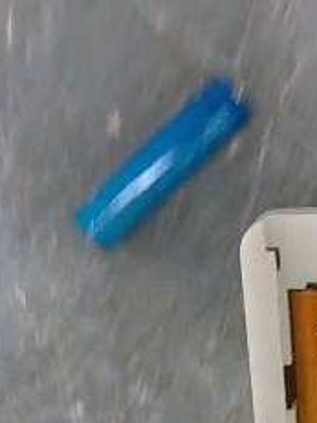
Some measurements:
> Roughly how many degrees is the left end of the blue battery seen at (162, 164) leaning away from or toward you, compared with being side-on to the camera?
11 degrees away
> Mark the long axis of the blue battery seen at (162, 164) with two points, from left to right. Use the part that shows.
(87, 235) and (238, 93)
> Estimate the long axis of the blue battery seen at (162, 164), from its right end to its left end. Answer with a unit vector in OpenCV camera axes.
x=-0.71, y=0.66, z=0.23
